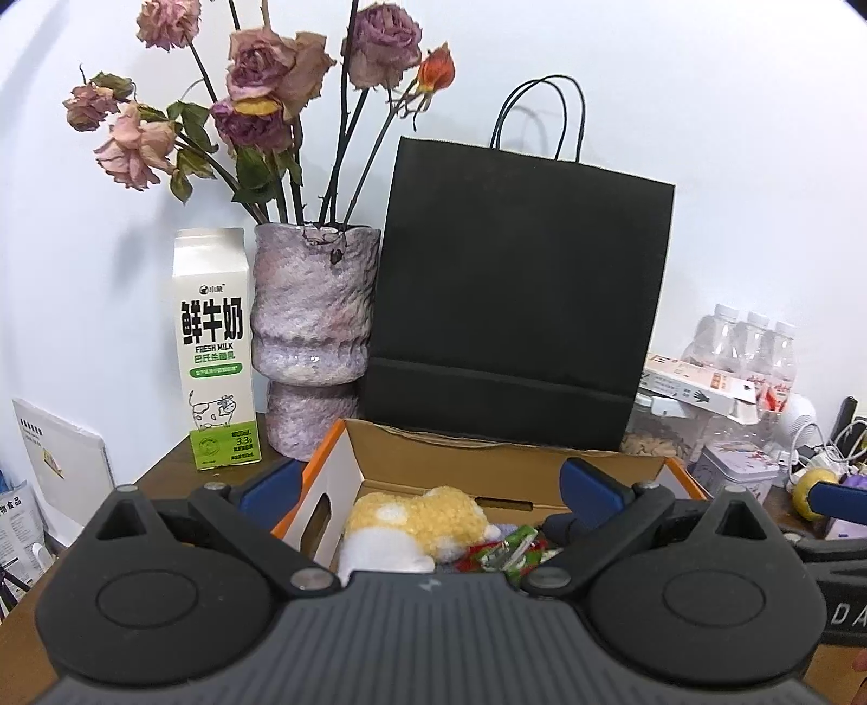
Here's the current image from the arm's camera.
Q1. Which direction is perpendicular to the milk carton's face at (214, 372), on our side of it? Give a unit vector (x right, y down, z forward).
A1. x=0.54, y=0.29, z=-0.79

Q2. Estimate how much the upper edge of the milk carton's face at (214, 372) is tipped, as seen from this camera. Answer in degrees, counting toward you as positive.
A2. 20

